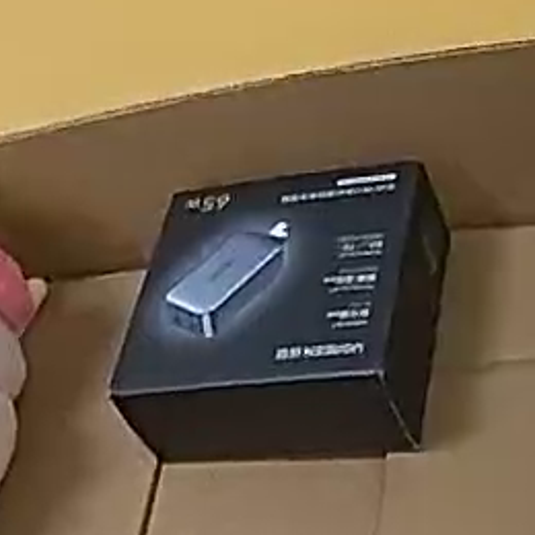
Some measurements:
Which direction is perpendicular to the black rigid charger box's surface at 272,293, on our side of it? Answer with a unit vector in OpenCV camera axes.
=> (-0.35, -0.64, -0.68)
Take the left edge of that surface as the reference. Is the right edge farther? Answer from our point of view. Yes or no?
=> no
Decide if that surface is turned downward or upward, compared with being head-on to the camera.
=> upward
